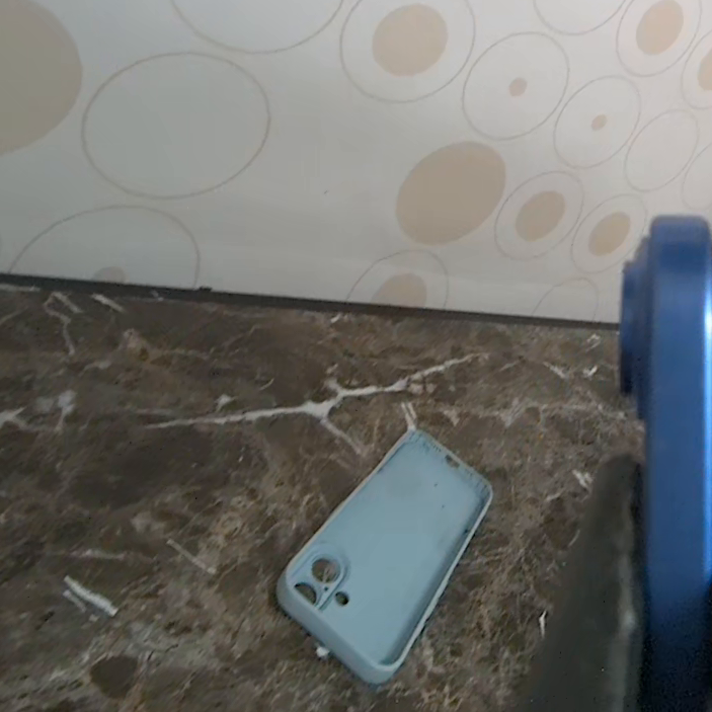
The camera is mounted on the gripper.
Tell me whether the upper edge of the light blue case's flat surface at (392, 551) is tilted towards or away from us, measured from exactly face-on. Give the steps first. Normal (right, down, forward): (0.40, -0.72, -0.57)
Result: Away
